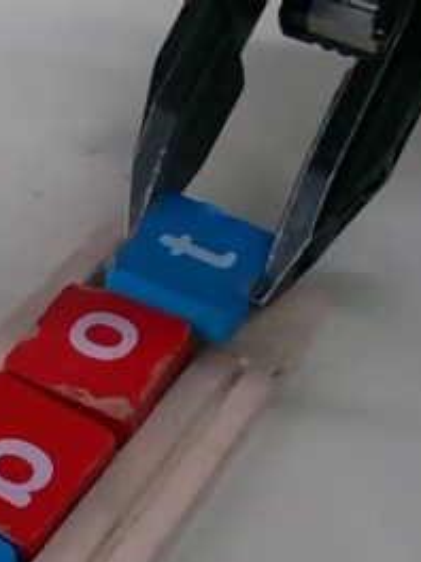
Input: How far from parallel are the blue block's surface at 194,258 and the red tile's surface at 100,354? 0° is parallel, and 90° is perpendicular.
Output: 5°
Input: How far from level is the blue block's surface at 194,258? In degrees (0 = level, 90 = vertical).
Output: 6°
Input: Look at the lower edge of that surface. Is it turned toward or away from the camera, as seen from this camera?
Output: Toward
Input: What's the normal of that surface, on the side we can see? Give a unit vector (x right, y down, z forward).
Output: (0.14, -0.70, -0.70)
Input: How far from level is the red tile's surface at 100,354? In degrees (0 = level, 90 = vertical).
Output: 2°
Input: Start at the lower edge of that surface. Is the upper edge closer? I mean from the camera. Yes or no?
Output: No
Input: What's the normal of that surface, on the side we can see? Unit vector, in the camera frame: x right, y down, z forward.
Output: (0.13, -0.76, -0.64)
